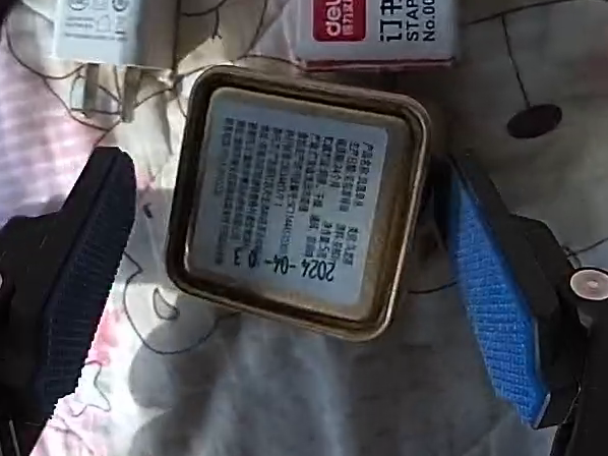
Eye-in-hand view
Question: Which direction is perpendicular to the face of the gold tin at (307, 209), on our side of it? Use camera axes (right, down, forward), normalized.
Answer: [-0.25, 0.19, -0.95]

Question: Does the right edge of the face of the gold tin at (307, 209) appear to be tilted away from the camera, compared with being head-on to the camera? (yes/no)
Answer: No.

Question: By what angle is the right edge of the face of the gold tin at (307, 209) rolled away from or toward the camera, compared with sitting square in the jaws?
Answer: 17° toward.

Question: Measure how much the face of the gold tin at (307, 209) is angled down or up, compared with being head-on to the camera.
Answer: 10° down.

